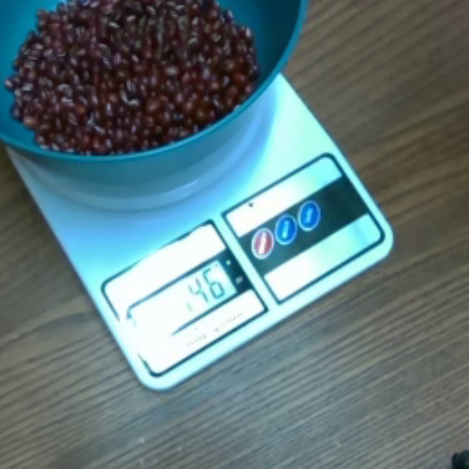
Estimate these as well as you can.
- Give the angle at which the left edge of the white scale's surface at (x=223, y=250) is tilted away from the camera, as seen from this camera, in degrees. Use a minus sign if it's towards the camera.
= -5
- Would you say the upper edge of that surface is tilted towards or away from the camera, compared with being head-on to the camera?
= Away from the camera.
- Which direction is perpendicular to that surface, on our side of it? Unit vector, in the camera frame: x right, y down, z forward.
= x=0.10, y=-0.26, z=-0.96
